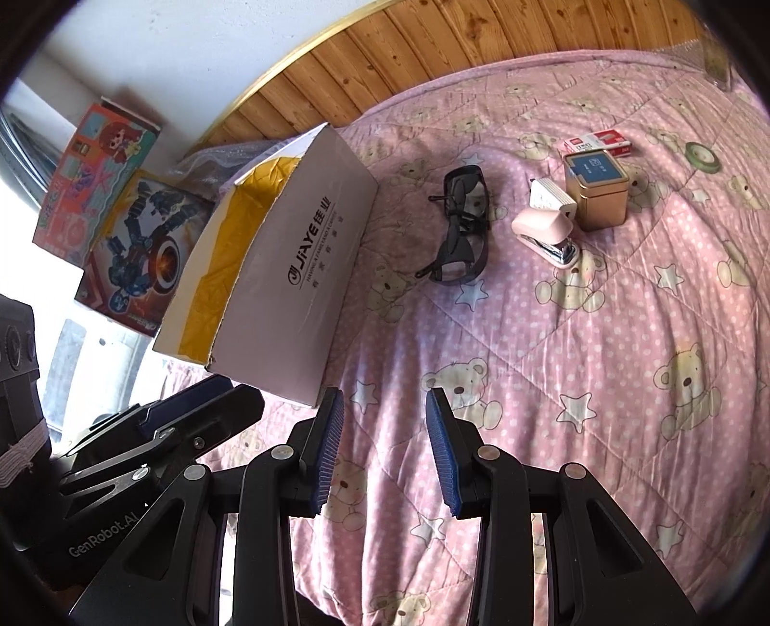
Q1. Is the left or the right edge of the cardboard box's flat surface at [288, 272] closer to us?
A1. left

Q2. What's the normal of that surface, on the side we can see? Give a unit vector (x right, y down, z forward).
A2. (0.84, -0.03, -0.54)

